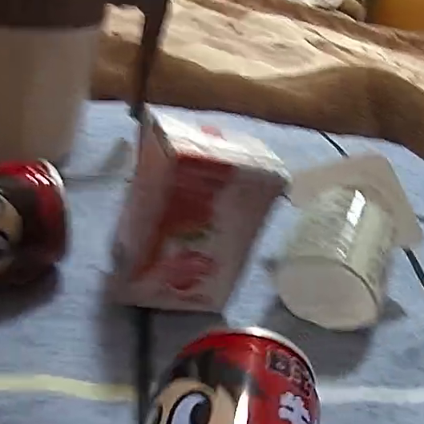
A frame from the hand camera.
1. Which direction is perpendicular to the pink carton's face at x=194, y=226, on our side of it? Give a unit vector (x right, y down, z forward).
x=0.32, y=0.52, z=-0.79
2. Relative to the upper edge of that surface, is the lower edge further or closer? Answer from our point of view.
Further
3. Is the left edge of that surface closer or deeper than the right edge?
Closer
